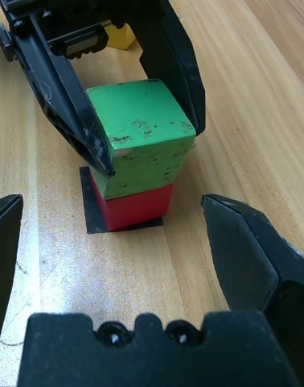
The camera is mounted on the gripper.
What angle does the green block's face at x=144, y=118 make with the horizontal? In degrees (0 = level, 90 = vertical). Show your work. Normal (right, down, forward): (0.21, -0.51, -0.83)
Up: (0.08, -0.53, -0.84)
Result: 8°.
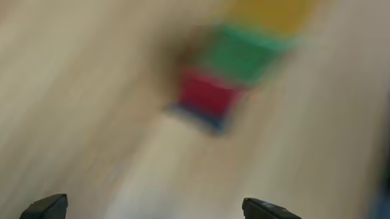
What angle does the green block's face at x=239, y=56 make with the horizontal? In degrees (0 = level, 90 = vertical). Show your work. Normal (right, down, forward): (-0.34, 0.78, -0.52)
Up: (0.33, -0.45, -0.83)
Result: 88°.
